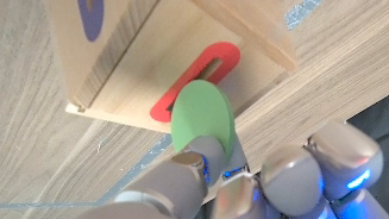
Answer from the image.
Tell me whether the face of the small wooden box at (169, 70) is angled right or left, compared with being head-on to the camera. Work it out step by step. Normal (right, down, forward): [0.21, 0.81, -0.55]
Result: right
